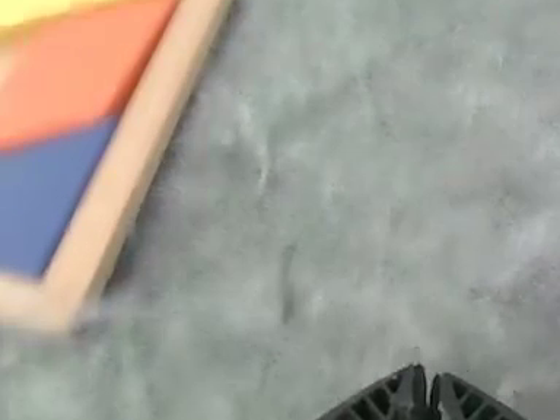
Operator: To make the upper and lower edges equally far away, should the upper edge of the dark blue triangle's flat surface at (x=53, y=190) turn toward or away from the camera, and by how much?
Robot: turn it toward the camera by 32°
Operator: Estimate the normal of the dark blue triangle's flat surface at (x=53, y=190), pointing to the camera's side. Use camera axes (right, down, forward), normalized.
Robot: x=-0.02, y=-0.49, z=-0.87
